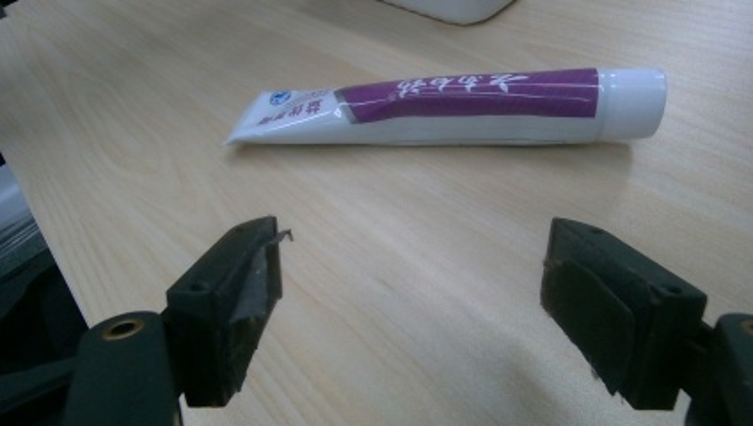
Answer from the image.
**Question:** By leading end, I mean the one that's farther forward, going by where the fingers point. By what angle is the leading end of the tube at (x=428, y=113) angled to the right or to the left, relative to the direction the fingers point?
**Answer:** Left by 71°.

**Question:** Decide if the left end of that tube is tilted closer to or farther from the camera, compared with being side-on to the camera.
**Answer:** Farther.

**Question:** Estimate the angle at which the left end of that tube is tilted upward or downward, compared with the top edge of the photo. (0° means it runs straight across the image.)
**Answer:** Down by 2°.

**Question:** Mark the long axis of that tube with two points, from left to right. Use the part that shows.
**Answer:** (x=223, y=122) and (x=664, y=105)

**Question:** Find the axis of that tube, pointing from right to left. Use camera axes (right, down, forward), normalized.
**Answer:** x=-0.95, y=-0.04, z=0.32

